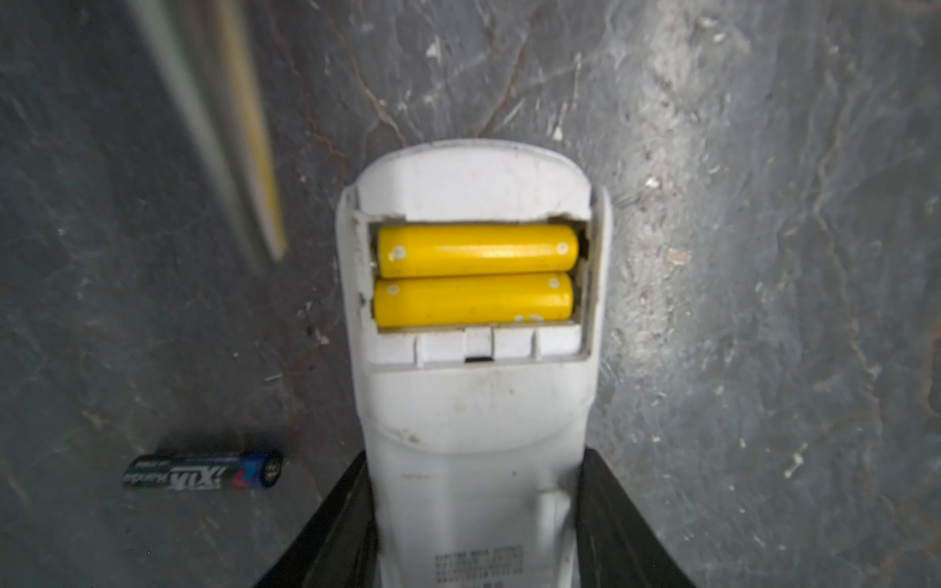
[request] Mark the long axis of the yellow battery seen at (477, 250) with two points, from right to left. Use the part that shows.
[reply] (578, 248) and (376, 253)
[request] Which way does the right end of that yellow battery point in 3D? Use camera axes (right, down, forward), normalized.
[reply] (1.00, -0.03, 0.06)
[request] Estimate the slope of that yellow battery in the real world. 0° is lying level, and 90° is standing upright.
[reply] 6 deg
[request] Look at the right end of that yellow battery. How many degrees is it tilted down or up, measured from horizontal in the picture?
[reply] 2 deg up
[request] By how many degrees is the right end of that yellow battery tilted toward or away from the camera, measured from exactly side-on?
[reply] 5 deg away from the camera
